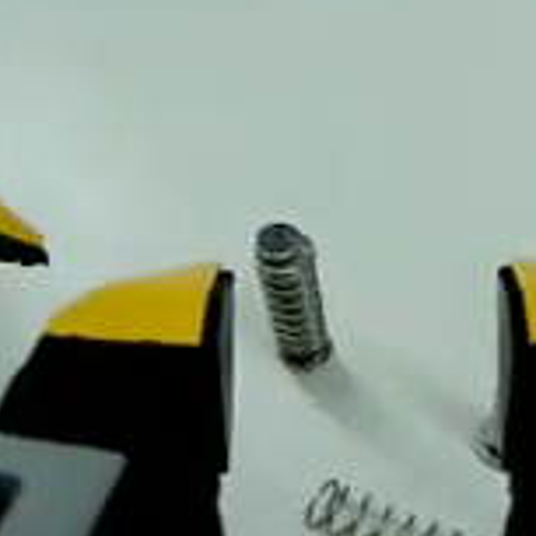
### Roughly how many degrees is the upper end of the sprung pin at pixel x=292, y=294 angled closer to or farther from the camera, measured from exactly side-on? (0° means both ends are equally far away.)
Closer to the camera by 54°

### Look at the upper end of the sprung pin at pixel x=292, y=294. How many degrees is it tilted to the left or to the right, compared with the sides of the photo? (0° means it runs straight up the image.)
To the left by 12°

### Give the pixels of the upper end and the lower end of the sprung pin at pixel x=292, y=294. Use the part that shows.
x=277, y=223 and x=308, y=365

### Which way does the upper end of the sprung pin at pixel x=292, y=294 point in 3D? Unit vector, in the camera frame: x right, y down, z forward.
[-0.13, -0.61, -0.78]

